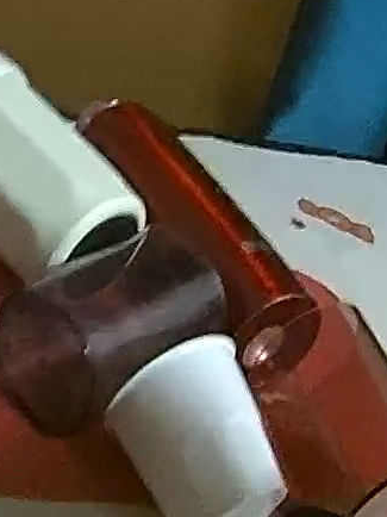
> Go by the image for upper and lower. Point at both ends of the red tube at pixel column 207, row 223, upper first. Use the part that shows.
column 99, row 98 and column 306, row 355
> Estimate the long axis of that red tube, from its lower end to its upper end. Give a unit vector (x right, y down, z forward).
(-0.49, -0.61, 0.62)
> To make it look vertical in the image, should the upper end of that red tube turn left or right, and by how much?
turn it 39° right
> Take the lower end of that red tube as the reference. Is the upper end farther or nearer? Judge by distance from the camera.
farther
